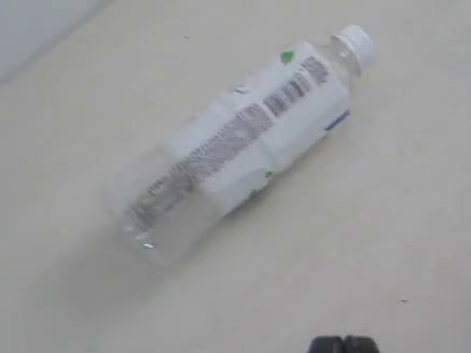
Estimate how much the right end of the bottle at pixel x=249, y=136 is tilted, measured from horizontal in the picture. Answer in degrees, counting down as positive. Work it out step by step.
Ends: right x=370, y=38; left x=126, y=234
Result: -39
